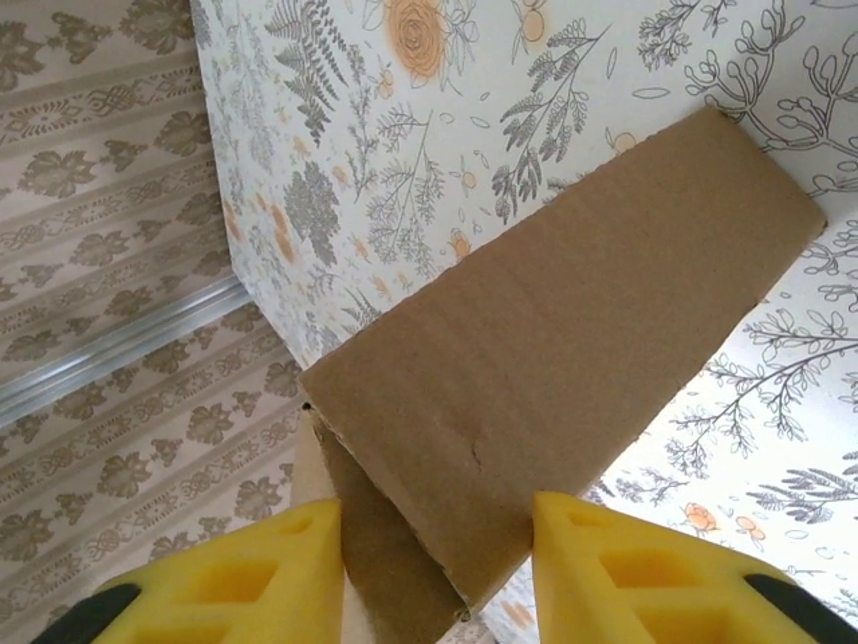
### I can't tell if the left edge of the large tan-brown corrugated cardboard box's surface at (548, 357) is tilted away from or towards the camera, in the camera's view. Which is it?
Towards.

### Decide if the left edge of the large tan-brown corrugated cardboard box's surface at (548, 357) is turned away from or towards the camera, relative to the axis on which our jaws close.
Towards.

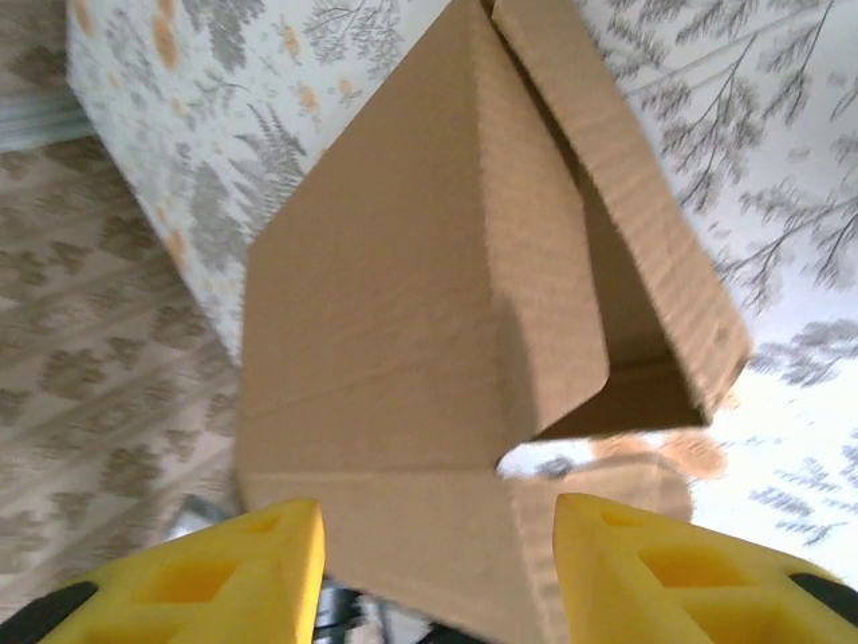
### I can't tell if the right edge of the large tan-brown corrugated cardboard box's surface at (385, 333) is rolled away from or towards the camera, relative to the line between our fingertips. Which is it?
Towards.

